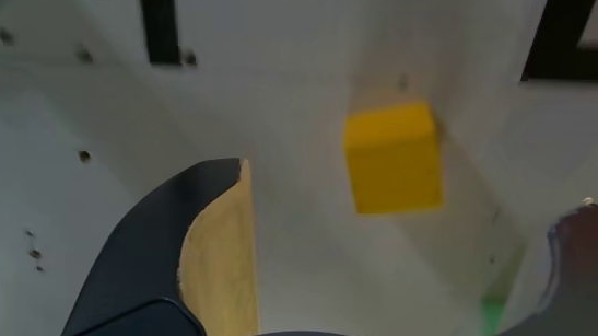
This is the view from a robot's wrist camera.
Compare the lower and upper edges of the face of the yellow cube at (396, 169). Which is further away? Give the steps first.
Normal (right, down, forward): x=-0.13, y=0.41, z=-0.90
Result: lower

